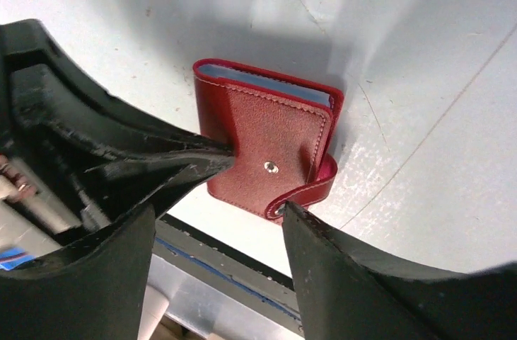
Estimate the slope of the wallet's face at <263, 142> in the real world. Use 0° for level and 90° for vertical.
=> 1 degree.
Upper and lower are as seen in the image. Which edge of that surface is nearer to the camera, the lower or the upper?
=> Upper.
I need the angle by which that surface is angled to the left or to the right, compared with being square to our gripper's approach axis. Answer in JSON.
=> {"direction": "left", "degrees": 26}
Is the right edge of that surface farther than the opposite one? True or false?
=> False.
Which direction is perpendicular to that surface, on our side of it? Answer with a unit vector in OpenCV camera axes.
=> (-0.37, 0.66, -0.65)
